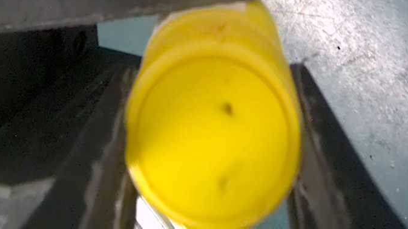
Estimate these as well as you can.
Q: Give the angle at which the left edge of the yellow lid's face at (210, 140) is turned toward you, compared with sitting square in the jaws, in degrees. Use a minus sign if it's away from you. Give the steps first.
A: Normal (right, down, forward): x=-0.06, y=0.41, z=-0.91
Line between the fingertips: x=1.00, y=0.01, z=0.00
Result: -4
